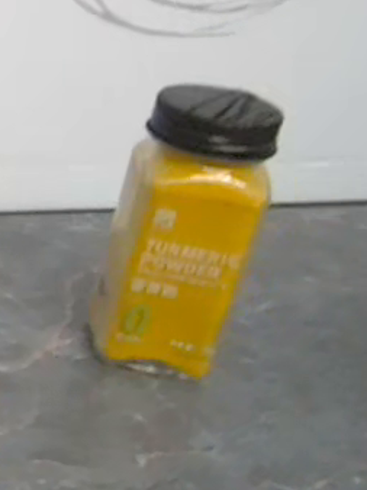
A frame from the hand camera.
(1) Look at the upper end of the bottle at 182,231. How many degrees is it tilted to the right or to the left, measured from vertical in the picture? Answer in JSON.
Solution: {"direction": "right", "degrees": 16}
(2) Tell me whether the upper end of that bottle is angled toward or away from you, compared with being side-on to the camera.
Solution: Toward.
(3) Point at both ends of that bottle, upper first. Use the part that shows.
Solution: 223,88 and 143,371
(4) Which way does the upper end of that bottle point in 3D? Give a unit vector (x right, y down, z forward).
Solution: x=0.23, y=-0.90, z=-0.38
